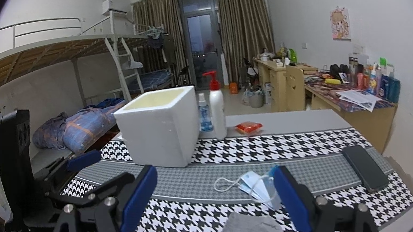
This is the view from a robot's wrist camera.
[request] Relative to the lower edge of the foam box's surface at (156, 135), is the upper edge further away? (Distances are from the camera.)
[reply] no
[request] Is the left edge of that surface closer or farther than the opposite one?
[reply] farther
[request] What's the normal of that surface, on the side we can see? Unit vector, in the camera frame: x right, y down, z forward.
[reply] [-0.19, 0.41, -0.89]
